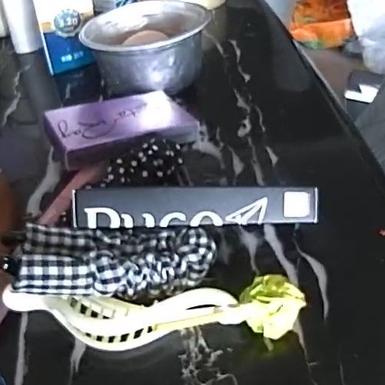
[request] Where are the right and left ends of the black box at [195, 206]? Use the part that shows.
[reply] [319, 206] and [71, 209]
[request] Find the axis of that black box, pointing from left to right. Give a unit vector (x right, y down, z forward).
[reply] x=0.99, y=-0.01, z=0.14
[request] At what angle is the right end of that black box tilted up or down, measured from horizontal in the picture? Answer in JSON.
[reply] {"direction": "up", "degrees": 1}
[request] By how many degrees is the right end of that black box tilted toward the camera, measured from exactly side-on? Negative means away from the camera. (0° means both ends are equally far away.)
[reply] -9
